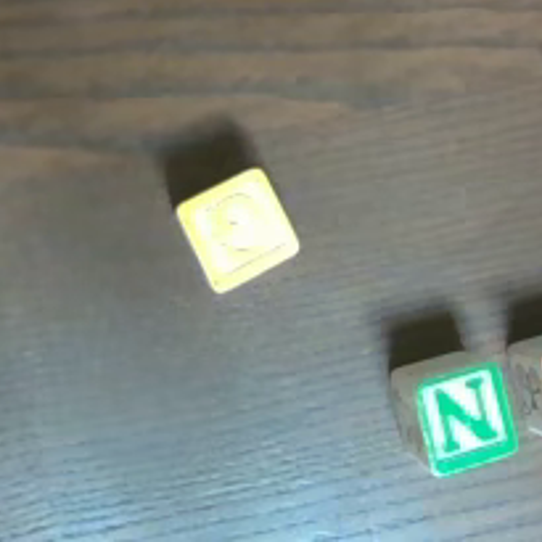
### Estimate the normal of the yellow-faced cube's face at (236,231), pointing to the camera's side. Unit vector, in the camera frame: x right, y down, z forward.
x=0.13, y=0.03, z=-0.99

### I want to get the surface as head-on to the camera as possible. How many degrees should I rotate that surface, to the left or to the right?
turn it left by 5 degrees

